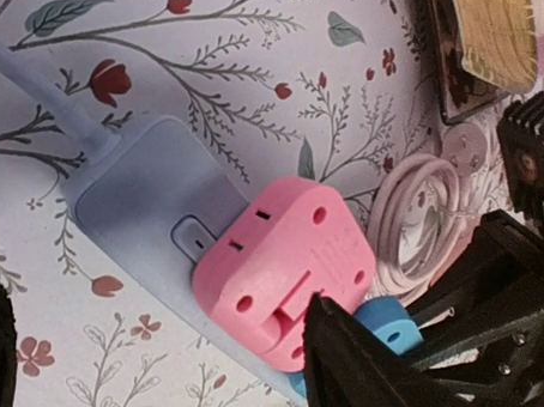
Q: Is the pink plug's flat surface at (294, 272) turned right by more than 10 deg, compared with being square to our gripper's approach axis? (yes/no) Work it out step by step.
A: Normal (right, down, forward): x=0.61, y=0.23, z=-0.75
Fingers: x=-0.23, y=-0.61, z=0.76
Result: yes
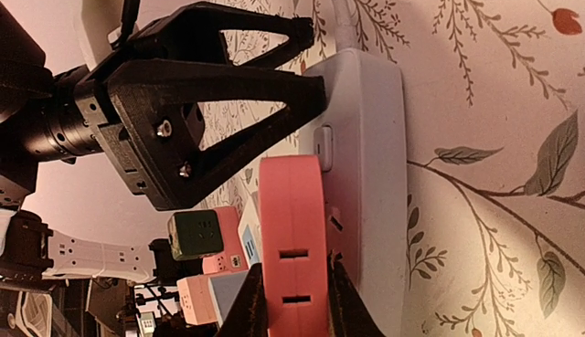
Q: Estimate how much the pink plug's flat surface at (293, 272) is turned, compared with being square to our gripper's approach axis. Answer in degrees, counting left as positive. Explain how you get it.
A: Normal (right, down, forward): x=-0.01, y=0.01, z=-1.00
Fingers: x=0.00, y=-0.57, z=0.82
Result: 0
